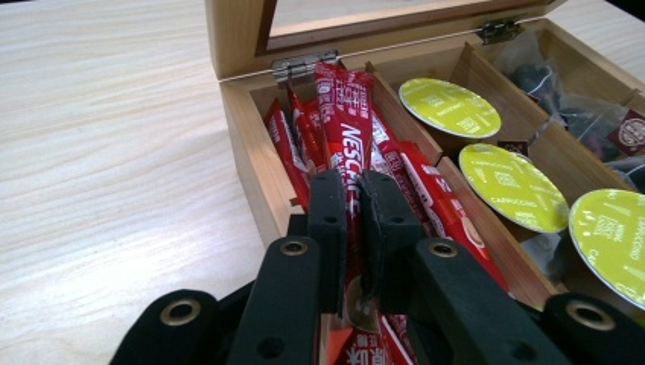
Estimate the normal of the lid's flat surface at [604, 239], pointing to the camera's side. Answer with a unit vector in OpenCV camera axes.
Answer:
(-0.06, -0.62, -0.78)
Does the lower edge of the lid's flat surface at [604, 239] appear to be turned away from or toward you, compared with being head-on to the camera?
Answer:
Toward
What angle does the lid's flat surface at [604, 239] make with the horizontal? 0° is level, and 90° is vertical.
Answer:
8°
